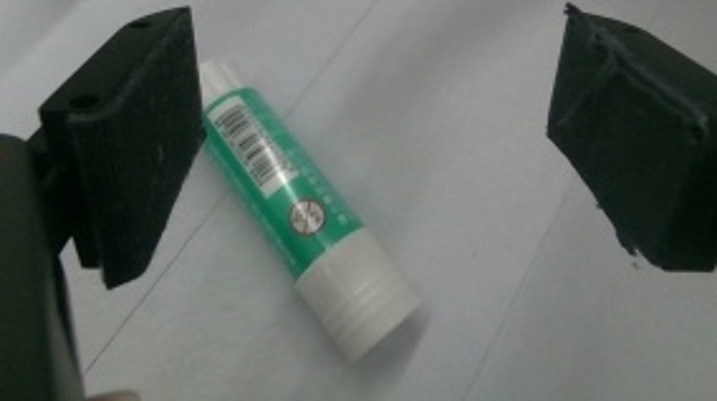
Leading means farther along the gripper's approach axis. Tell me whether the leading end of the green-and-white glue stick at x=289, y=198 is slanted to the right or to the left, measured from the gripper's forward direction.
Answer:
Left.
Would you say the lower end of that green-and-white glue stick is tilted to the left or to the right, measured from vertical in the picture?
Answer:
Right.
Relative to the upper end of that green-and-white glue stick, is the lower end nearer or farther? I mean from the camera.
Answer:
Nearer.
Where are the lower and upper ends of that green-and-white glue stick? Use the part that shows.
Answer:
x=386, y=335 and x=198, y=67
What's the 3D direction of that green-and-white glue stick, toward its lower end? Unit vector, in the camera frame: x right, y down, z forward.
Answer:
[0.60, 0.78, -0.20]
